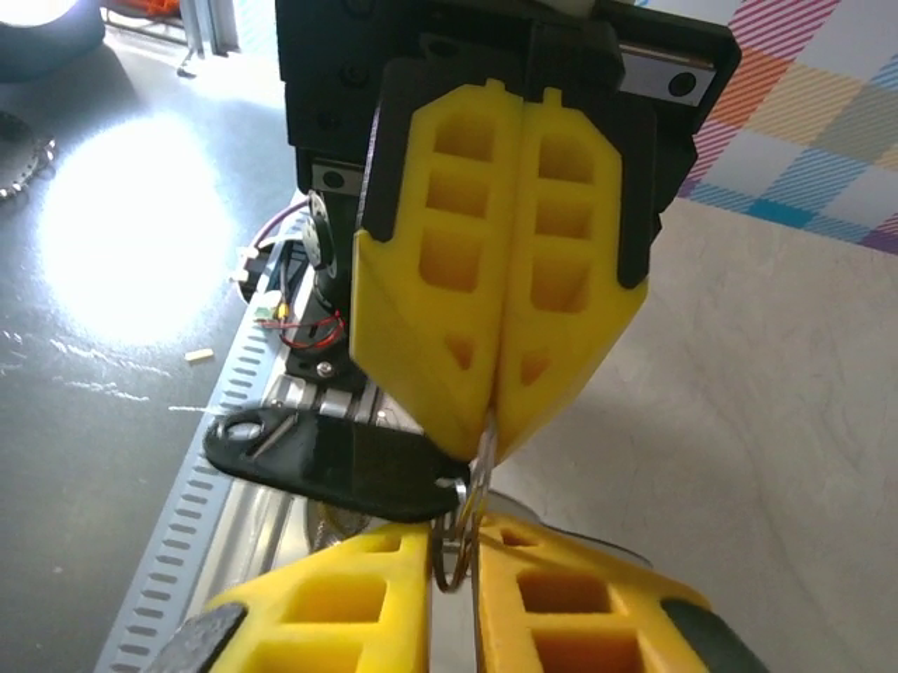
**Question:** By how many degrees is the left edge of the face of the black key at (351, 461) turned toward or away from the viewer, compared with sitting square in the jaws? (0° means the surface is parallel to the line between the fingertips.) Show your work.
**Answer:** Normal (right, down, forward): (0.08, -0.80, -0.60)
Line between the fingertips: (1.00, -0.01, 0.00)
Result: toward by 5°

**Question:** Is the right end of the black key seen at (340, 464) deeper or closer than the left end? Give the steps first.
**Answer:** Ends: right (466, 494); left (207, 432)
Axis, left to right (right, down, forward): (0.97, 0.20, -0.12)
Result: closer

